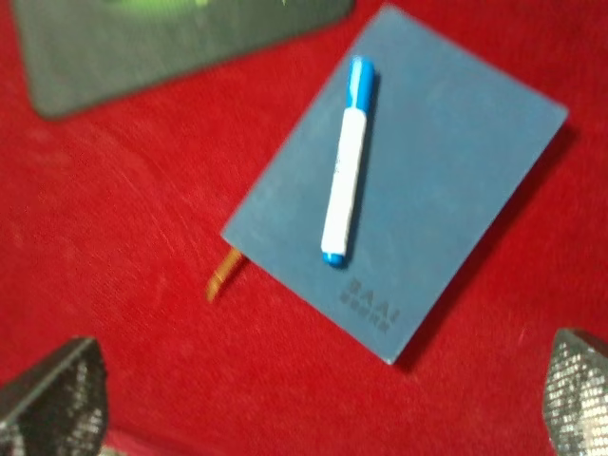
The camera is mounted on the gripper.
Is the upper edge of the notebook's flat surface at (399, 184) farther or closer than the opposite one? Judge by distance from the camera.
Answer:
farther
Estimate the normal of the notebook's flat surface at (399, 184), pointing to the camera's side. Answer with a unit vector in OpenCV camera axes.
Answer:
x=-0.16, y=-0.16, z=-0.98
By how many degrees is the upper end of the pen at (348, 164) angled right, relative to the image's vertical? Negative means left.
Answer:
11
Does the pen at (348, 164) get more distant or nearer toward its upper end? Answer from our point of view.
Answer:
more distant
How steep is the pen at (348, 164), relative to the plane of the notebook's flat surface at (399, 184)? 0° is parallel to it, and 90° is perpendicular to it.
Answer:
0°
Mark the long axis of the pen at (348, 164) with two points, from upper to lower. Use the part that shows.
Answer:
(368, 57) and (329, 265)
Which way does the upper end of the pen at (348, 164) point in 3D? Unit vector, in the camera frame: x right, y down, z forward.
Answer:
x=0.19, y=-0.97, z=0.13
